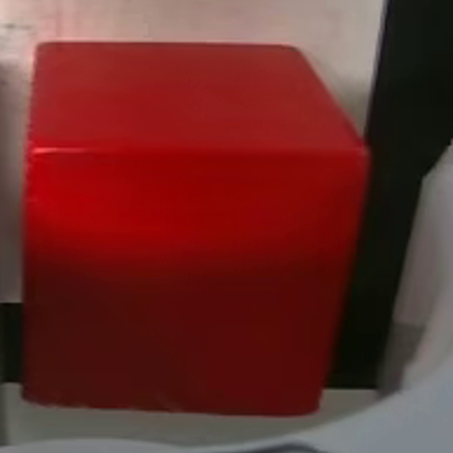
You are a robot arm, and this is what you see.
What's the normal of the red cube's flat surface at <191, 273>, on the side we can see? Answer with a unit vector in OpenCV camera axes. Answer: (0.16, 0.42, -0.89)
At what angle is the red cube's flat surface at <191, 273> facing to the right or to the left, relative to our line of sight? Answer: 8 degrees right
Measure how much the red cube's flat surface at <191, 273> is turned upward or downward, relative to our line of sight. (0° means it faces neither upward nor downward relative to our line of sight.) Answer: 28 degrees down
